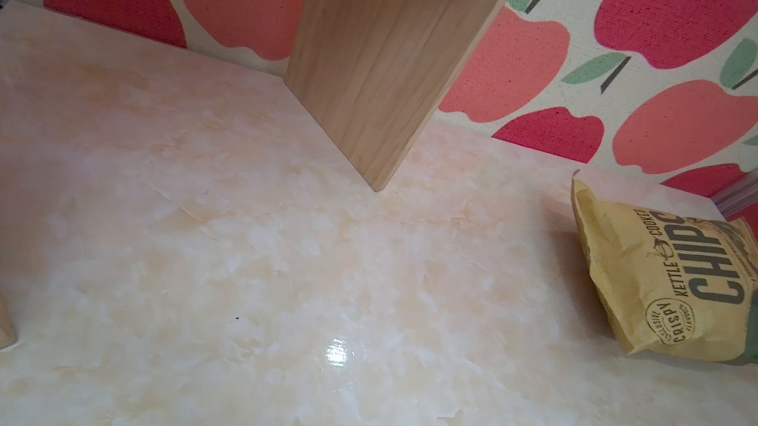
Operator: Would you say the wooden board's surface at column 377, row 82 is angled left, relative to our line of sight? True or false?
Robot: True.
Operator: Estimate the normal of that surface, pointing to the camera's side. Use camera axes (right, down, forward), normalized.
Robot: x=-0.65, y=0.25, z=-0.72
